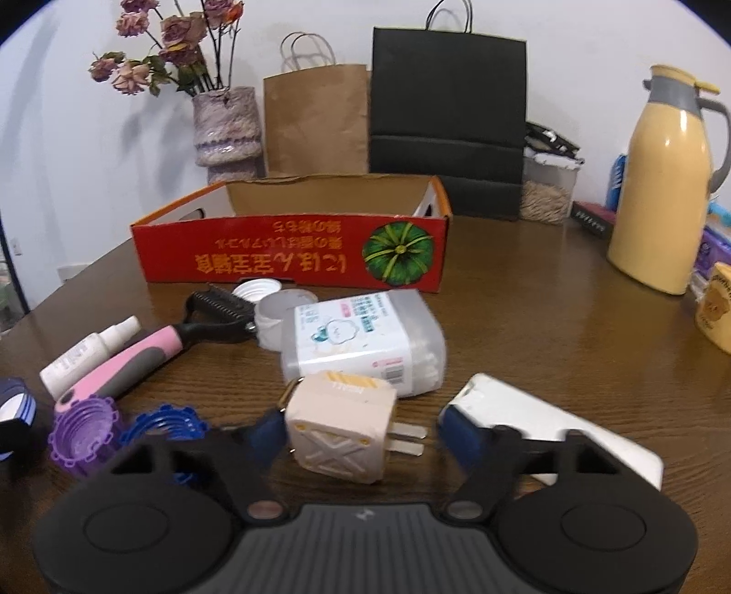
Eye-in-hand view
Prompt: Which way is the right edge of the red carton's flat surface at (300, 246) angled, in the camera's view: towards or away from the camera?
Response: Towards the camera.

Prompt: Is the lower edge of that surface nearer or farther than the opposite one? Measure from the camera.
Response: Farther.

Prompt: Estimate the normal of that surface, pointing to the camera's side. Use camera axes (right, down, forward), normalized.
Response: x=-0.13, y=0.53, z=-0.84

